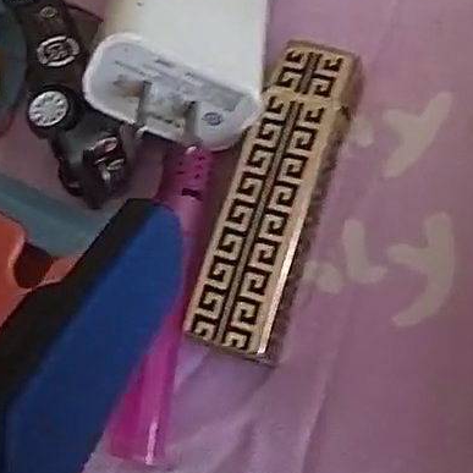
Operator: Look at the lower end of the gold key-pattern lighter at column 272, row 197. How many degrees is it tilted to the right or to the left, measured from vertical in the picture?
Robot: To the left by 19°
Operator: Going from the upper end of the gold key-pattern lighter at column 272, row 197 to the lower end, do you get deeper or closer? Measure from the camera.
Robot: Closer
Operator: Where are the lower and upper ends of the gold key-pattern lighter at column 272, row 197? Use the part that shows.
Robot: column 220, row 352 and column 328, row 43
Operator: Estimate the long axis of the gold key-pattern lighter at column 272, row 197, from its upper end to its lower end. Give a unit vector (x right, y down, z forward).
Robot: x=-0.34, y=0.93, z=-0.16
